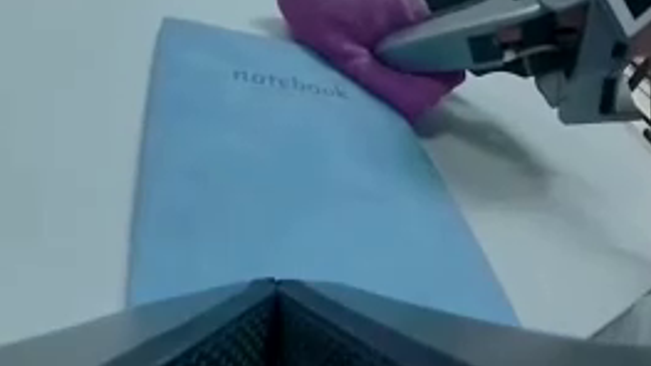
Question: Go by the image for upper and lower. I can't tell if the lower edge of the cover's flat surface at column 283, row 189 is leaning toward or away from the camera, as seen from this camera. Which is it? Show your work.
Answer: Normal (right, down, forward): (0.41, -0.60, -0.69)
Result: Toward.

